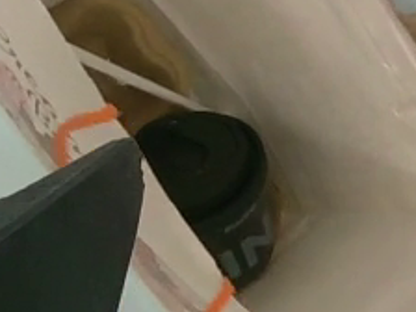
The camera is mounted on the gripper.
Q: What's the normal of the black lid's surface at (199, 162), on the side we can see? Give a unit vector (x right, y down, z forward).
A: (-0.21, -0.57, -0.80)
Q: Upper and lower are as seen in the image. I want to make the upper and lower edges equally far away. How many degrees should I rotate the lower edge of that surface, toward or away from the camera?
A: Turn it 35 degrees away from the camera.
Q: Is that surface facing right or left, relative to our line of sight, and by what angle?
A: 15 degrees left.
